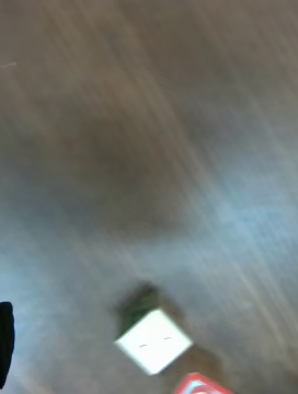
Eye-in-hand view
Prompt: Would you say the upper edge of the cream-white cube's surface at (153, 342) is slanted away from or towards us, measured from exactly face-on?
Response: towards us

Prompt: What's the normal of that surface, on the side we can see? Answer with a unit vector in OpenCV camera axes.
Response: x=0.06, y=0.16, z=-0.99

